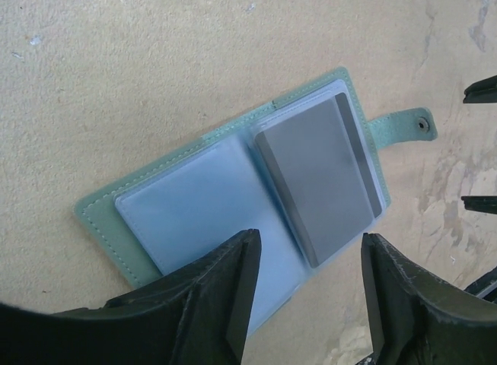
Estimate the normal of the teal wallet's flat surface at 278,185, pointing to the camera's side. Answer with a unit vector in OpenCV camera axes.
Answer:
[0.38, 0.08, -0.92]
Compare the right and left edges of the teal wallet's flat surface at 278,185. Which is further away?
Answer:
right
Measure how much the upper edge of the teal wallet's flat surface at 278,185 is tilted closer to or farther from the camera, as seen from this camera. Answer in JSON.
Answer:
{"direction": "closer", "degrees": 6}
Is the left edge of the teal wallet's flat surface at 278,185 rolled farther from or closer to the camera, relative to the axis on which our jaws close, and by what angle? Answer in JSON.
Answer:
{"direction": "closer", "degrees": 35}
